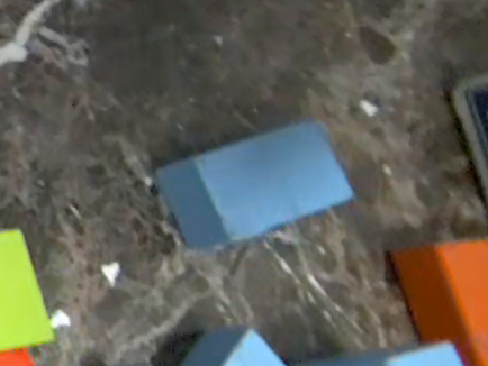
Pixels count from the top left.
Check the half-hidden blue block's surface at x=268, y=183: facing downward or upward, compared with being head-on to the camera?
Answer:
upward
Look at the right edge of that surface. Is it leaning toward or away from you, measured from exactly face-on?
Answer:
away from me
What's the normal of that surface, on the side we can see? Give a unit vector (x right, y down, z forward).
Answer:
x=0.77, y=-0.29, z=-0.57
